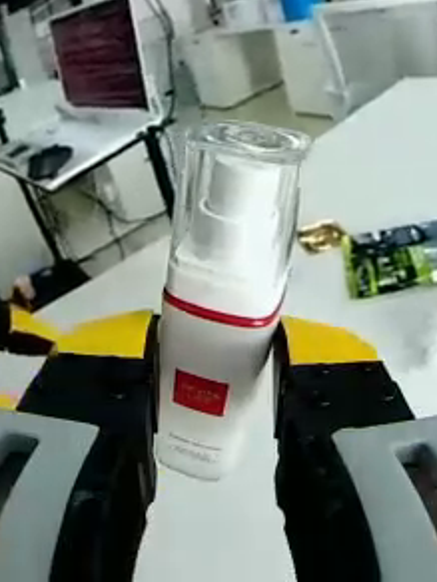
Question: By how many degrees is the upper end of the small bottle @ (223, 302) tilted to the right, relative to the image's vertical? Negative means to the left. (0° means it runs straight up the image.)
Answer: 10

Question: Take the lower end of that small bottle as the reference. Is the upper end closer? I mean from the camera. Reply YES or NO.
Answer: YES

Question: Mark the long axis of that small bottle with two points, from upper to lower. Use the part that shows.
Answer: (251, 124) and (191, 477)

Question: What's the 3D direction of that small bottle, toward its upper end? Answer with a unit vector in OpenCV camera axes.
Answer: (0.13, -0.83, -0.54)

